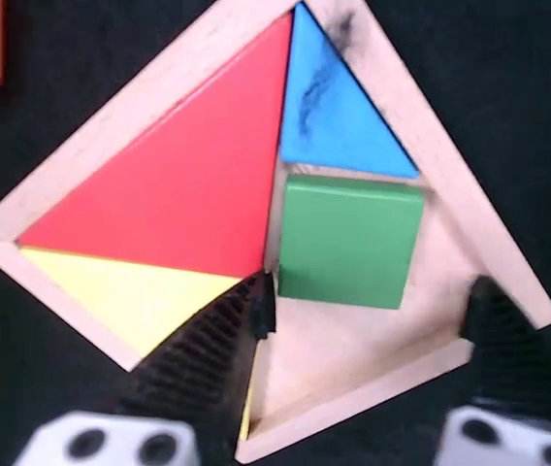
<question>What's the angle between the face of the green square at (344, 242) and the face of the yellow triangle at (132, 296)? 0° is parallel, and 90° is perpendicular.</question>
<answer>1 degree.</answer>
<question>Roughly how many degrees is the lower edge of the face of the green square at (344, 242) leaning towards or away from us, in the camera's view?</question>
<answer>30 degrees away.</answer>
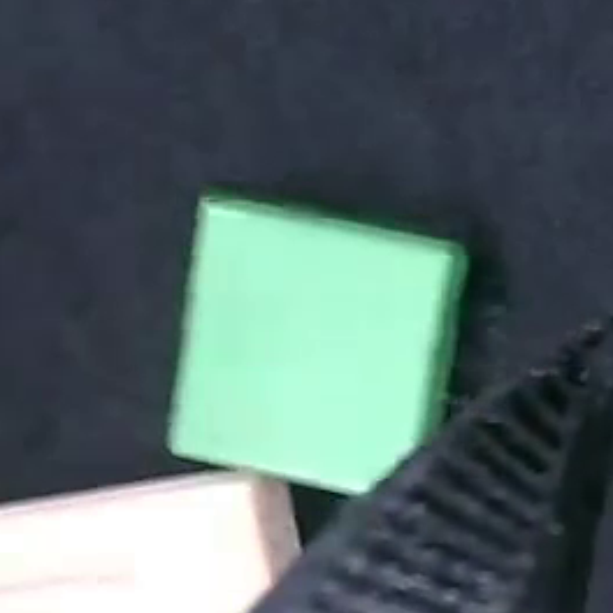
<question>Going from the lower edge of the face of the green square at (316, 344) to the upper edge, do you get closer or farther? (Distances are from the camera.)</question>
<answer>Closer.</answer>
